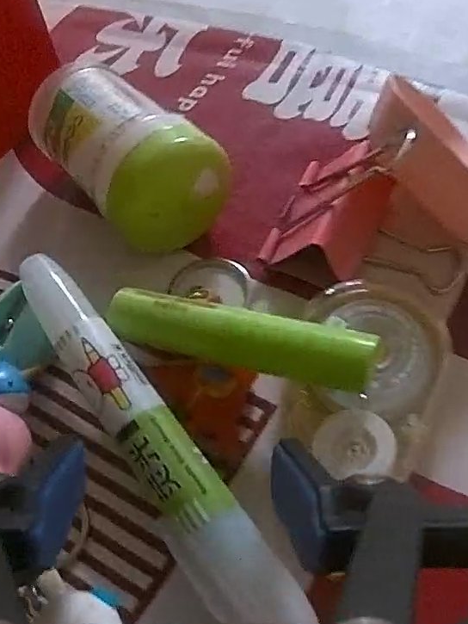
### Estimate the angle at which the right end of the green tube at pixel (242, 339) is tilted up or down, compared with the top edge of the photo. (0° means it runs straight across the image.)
12 degrees down

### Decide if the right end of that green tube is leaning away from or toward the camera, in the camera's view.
toward

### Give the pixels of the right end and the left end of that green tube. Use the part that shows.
(376, 368) and (107, 310)

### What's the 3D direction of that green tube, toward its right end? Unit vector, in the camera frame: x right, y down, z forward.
x=0.91, y=0.18, z=-0.37

